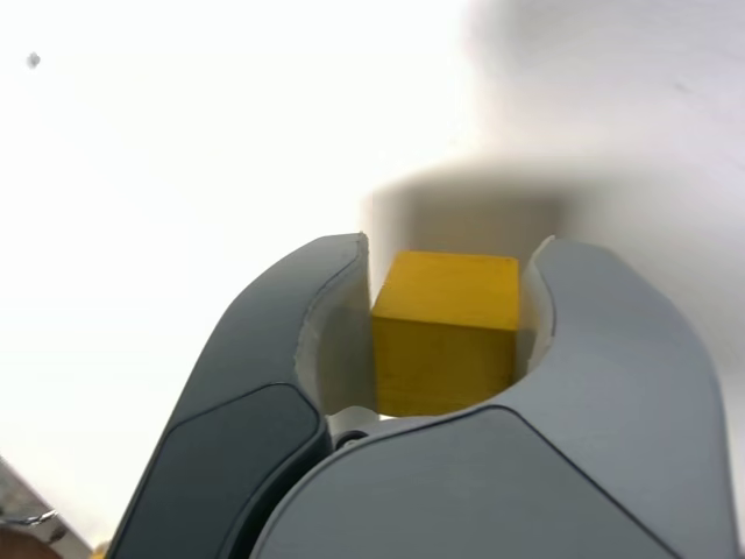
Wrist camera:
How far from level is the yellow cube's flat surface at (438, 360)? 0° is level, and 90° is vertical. 11 deg
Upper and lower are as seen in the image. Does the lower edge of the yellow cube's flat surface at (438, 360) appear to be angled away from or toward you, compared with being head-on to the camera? away
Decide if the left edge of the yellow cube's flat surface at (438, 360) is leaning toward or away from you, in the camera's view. away
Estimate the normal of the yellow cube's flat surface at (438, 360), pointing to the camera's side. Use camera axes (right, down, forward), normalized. [-0.25, 0.36, -0.90]
